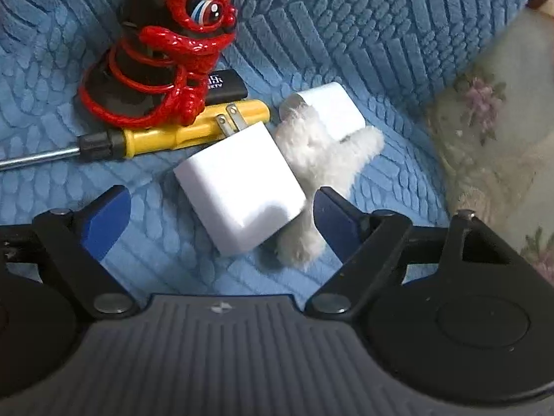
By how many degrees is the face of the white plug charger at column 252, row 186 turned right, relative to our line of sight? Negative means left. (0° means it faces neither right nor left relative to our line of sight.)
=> 25
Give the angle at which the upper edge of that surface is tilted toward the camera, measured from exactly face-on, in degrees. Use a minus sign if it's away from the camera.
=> -9
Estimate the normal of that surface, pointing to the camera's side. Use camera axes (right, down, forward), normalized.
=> x=0.47, y=-0.10, z=-0.88
